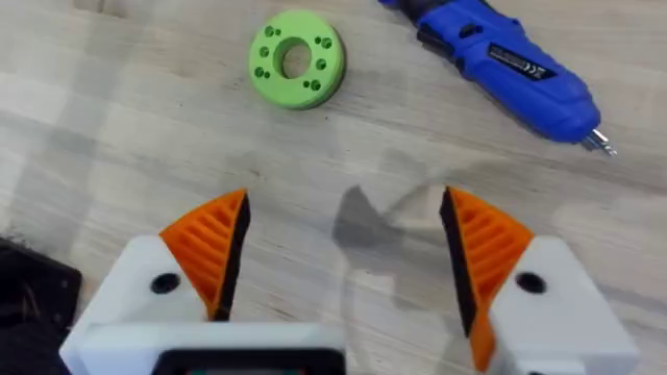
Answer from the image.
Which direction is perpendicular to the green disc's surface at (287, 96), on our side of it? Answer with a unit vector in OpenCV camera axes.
x=-0.27, y=0.02, z=-0.96

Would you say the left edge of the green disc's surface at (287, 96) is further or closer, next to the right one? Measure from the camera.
Further.

